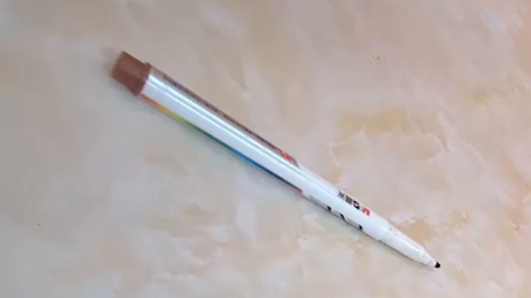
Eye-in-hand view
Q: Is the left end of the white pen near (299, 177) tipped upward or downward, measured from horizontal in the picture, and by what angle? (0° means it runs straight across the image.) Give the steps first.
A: Ends: left (116, 61); right (437, 266)
Result: Up by 33°.
